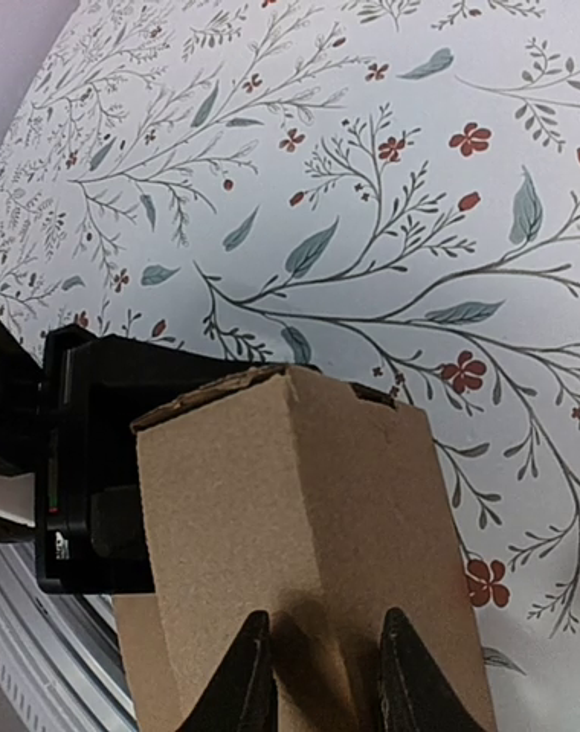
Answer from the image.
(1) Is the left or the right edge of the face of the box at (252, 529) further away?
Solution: The left edge
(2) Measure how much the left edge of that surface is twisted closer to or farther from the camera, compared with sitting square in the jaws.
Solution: Farther from the camera by 29°
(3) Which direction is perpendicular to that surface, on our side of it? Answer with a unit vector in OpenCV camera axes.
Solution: [-0.53, -0.20, -0.82]
